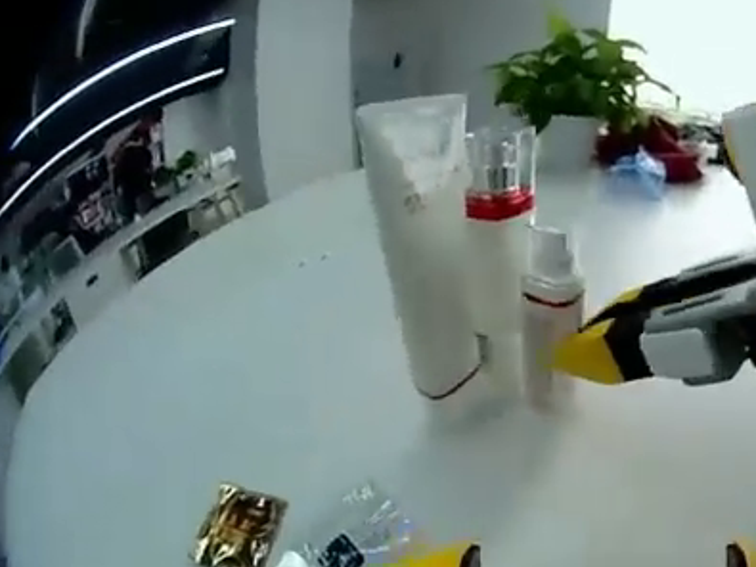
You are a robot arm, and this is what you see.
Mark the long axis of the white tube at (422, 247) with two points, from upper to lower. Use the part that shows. (409, 98) and (450, 397)
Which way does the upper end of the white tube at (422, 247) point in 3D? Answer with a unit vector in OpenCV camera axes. [-0.23, -0.89, -0.39]
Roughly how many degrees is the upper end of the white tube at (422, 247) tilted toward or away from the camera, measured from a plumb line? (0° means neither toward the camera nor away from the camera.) Away by 2 degrees
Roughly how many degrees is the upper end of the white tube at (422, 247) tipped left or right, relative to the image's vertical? Left by 8 degrees
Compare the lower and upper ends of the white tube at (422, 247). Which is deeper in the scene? Lower
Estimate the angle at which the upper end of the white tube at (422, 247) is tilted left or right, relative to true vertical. Left by 1 degree
